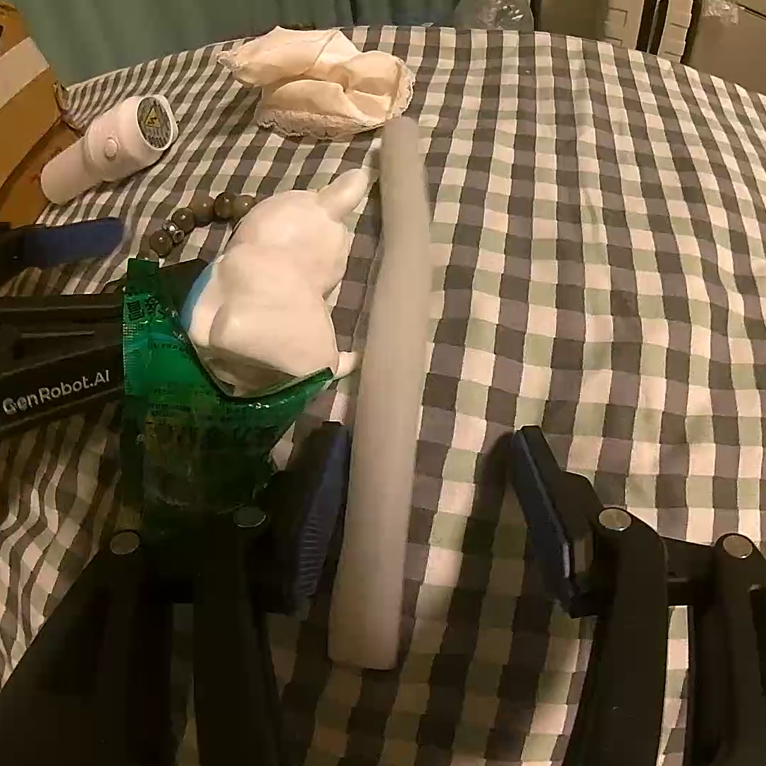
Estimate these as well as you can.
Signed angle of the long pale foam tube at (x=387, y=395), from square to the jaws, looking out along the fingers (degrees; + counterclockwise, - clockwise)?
-4
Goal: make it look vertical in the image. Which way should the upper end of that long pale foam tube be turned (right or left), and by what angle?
turn it left by 5 deg
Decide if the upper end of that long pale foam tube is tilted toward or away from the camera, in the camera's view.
away
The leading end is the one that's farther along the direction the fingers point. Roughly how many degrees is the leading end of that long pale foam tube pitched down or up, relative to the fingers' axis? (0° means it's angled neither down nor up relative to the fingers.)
up by 46 deg
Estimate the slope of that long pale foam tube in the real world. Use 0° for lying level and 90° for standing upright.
0 deg
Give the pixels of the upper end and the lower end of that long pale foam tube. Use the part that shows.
(x=417, y=119) and (x=368, y=669)
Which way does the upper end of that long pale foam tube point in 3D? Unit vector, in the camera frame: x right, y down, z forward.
[0.09, -0.93, 0.36]
